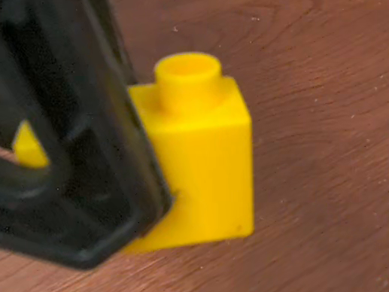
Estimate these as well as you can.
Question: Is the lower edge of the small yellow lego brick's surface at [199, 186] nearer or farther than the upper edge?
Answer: farther

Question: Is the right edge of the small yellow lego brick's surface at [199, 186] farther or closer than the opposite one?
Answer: farther

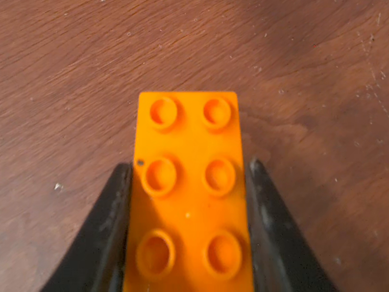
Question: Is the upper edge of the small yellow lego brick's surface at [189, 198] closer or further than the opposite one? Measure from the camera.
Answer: further

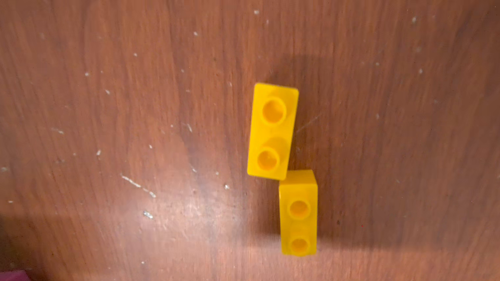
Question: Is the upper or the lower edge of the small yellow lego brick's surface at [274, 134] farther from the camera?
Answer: lower

